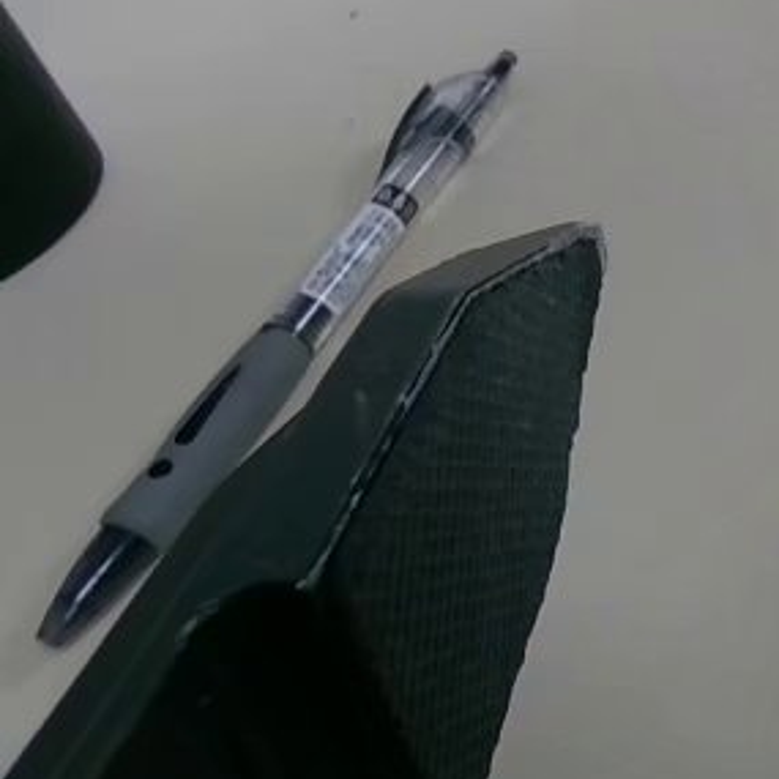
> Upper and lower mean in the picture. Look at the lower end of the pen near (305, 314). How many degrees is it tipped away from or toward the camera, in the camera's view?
Toward the camera by 27 degrees.
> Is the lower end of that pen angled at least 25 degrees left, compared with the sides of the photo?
Yes.
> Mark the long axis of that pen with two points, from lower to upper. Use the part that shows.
(50, 645) and (509, 50)
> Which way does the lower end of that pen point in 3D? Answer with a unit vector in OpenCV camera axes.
[-0.47, 0.79, -0.40]
